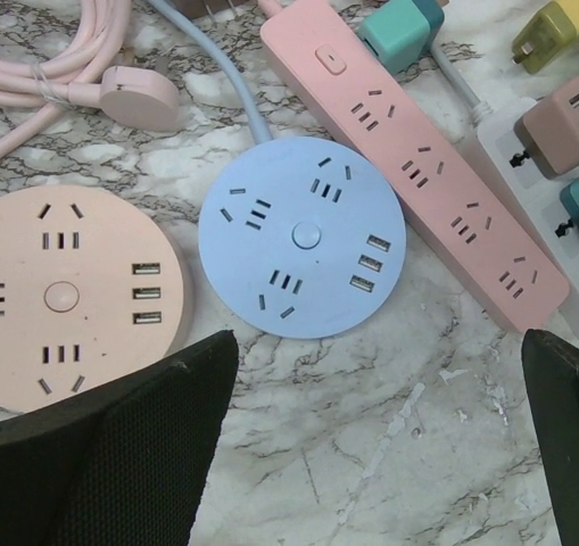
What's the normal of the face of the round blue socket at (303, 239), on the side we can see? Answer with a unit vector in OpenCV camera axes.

[0.02, -0.11, -0.99]

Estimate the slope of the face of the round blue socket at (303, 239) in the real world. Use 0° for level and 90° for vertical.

0 degrees.

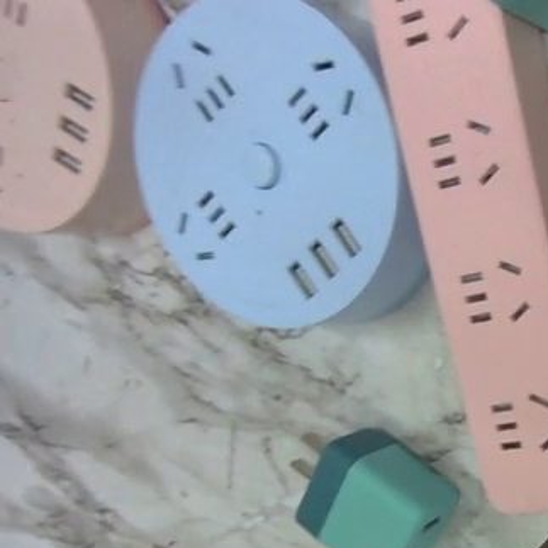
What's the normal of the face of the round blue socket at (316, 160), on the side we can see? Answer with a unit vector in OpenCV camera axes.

[-0.72, 0.07, -0.69]

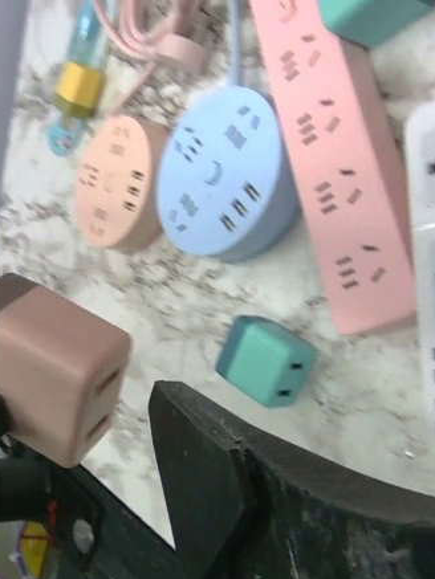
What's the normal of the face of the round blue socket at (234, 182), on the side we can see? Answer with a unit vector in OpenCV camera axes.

[-0.70, -0.09, -0.71]

